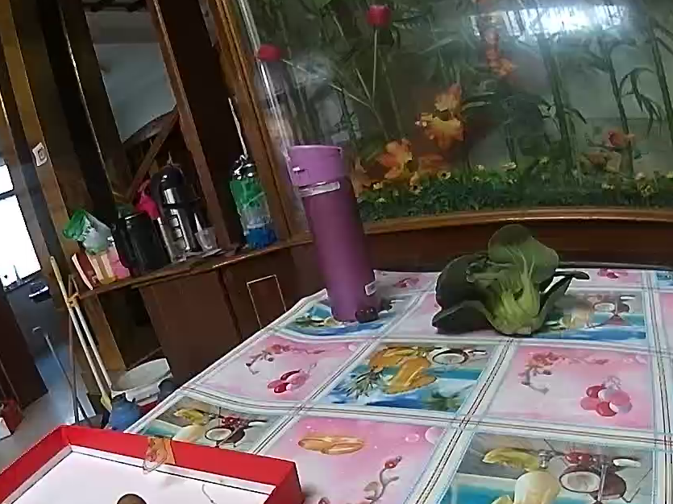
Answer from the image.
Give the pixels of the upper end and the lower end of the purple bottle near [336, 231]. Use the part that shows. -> [311, 142] and [360, 321]
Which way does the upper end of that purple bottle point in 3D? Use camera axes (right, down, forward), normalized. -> x=-0.25, y=-0.95, z=-0.17
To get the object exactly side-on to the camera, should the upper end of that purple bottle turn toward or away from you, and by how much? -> turn it away from me by 8 deg
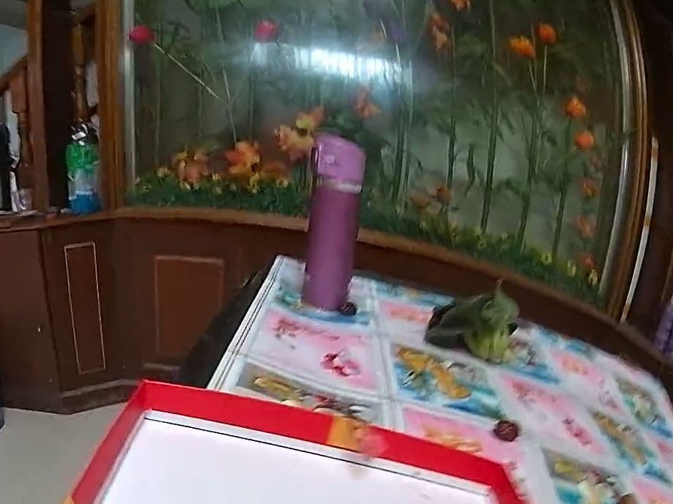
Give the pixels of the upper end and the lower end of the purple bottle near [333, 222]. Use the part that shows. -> [339, 135] and [323, 309]
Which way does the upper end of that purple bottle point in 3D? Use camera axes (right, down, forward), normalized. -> x=0.14, y=-0.97, z=-0.22
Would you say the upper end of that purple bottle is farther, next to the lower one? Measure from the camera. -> nope
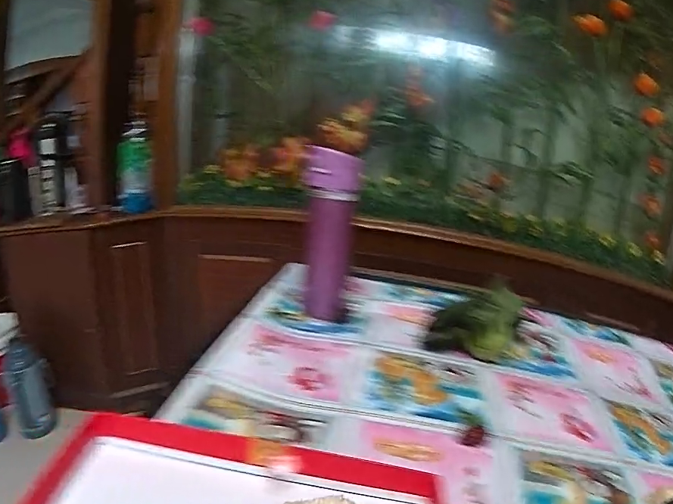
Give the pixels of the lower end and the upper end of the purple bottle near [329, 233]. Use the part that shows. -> [324, 321] and [333, 146]
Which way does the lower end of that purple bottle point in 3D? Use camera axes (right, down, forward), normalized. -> x=-0.06, y=0.97, z=0.25
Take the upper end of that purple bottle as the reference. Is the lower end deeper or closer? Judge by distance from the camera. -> deeper
